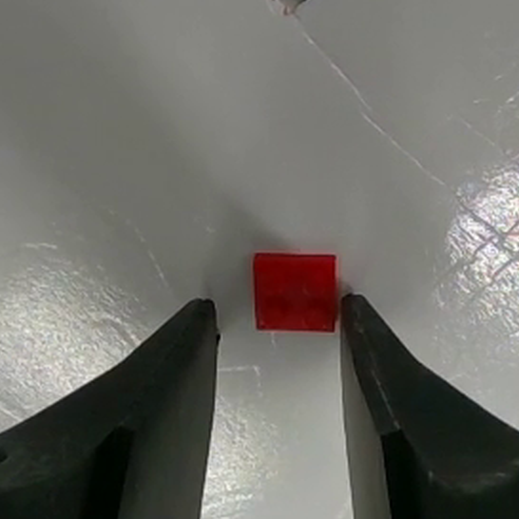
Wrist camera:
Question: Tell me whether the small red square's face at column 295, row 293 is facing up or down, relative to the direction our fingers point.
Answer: up

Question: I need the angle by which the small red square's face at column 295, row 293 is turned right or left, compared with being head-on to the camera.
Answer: left by 5°

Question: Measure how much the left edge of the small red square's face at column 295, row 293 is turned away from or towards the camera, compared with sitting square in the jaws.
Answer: away by 4°

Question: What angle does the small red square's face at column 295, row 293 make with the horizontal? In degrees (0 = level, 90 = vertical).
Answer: 1°

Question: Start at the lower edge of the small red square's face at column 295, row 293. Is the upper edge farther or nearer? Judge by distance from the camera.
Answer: nearer

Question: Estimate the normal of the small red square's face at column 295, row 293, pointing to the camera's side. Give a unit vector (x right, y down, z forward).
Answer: [-0.12, 0.48, -0.87]

